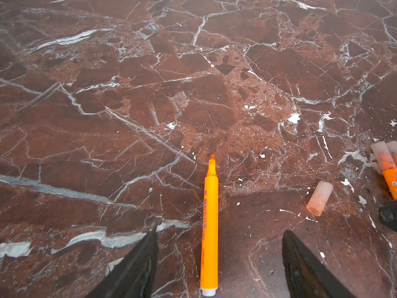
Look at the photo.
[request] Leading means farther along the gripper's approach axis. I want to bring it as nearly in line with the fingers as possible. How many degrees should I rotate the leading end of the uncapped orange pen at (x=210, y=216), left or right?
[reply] Turn it left by 1 deg
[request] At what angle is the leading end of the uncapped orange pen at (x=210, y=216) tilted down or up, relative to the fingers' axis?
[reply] Up by 36 deg
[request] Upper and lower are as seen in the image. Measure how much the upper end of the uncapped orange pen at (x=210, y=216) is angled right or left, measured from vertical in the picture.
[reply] Right by 1 deg
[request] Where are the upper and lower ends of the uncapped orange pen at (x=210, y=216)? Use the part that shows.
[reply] (x=212, y=154) and (x=208, y=296)
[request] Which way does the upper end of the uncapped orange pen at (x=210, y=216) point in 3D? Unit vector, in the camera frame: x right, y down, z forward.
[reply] [0.06, -0.91, 0.41]
